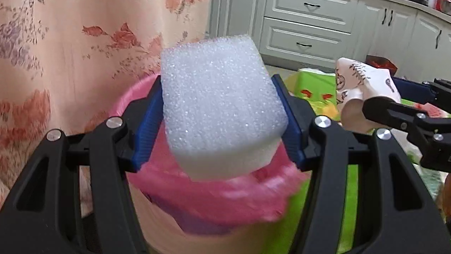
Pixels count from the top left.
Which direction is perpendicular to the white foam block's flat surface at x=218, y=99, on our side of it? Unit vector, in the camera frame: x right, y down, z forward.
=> [0.07, -0.37, -0.93]
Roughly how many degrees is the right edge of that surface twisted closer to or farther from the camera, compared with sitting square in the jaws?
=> farther from the camera by 2 deg
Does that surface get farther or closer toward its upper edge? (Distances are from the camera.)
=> farther
